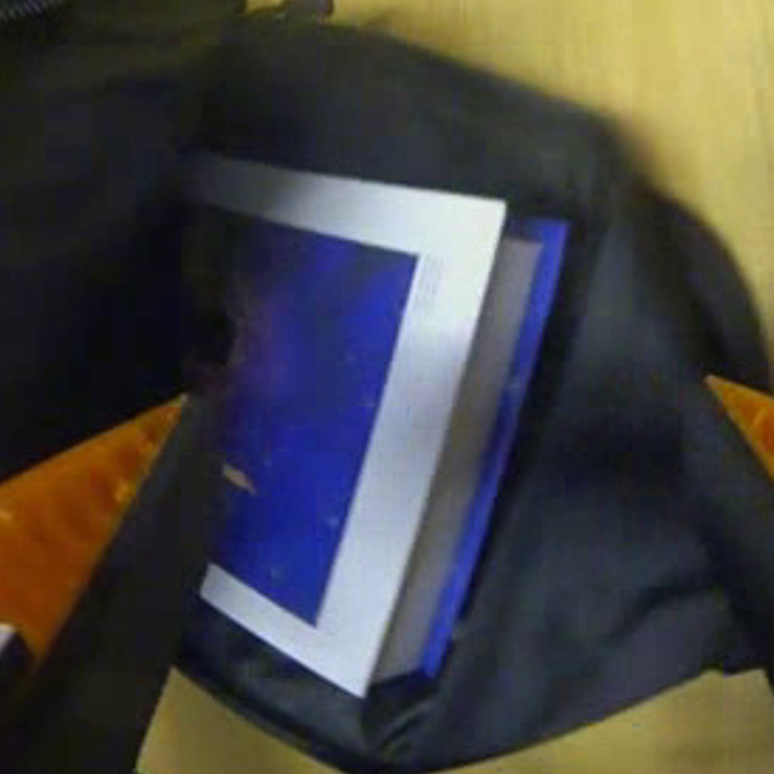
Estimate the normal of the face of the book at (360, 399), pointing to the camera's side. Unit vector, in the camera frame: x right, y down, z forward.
x=-0.66, y=0.00, z=-0.76
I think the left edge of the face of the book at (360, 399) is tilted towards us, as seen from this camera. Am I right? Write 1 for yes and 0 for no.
0
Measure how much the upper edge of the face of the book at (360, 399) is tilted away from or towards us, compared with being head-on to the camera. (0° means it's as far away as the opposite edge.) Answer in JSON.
{"direction": "towards", "degrees": 1}
